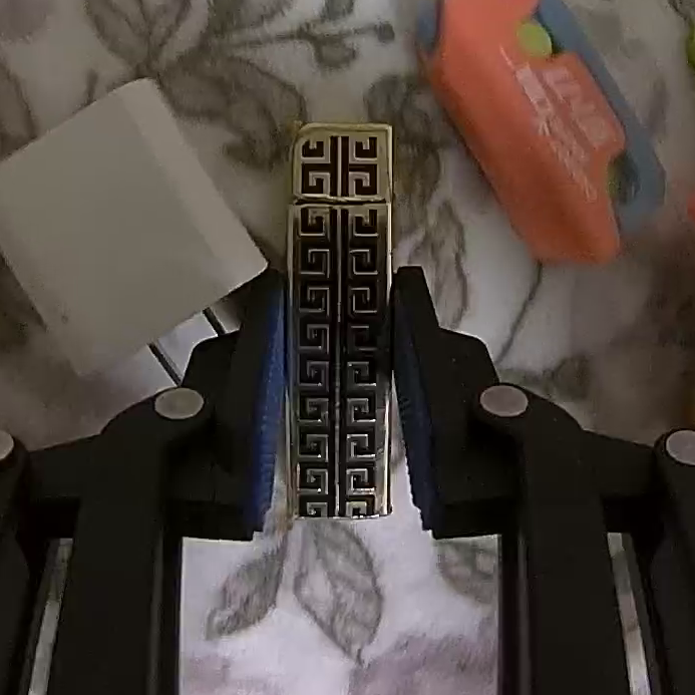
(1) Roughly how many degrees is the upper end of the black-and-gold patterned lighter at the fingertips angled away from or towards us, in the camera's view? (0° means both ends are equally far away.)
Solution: 6° towards
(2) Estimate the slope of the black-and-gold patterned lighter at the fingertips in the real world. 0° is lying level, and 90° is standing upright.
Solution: 1°
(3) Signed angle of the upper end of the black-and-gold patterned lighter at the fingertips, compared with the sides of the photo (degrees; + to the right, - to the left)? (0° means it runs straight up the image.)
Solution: 0
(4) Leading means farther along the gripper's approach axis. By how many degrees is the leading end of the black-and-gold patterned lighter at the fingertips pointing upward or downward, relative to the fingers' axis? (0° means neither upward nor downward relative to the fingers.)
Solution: 62° up
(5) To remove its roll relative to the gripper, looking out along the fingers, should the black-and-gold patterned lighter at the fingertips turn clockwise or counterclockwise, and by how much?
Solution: 0°
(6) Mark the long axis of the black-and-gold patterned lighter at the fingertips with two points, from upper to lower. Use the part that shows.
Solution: (x=336, y=123) and (x=337, y=519)
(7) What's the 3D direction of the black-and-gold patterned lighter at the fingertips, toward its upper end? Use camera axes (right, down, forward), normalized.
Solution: [0.00, -0.99, -0.13]
